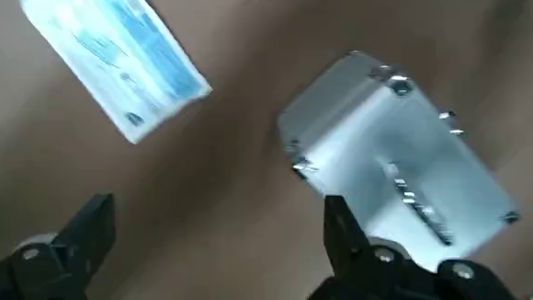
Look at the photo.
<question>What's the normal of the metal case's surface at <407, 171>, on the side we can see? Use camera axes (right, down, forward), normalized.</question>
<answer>(0.10, 0.41, -0.91)</answer>
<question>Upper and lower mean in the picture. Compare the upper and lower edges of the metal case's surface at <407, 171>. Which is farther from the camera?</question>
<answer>Lower</answer>
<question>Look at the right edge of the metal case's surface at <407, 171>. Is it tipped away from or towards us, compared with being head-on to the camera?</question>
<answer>Away</answer>
